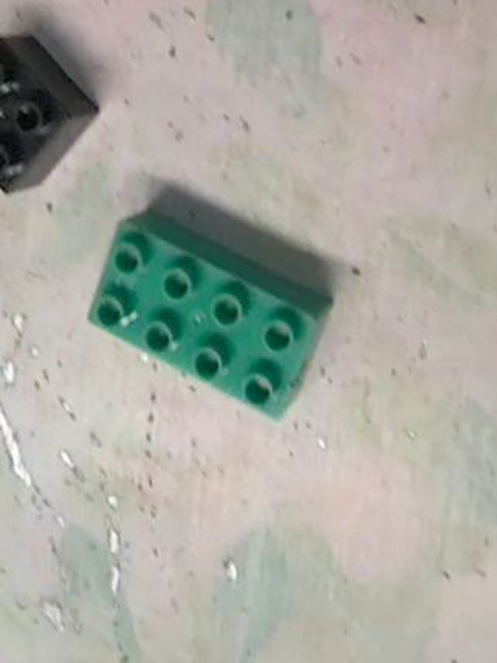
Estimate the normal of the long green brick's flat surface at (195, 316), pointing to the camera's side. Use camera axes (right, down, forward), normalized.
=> x=-0.30, y=0.24, z=-0.92
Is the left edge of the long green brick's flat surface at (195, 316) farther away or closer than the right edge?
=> farther away
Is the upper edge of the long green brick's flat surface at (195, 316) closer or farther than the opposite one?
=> closer
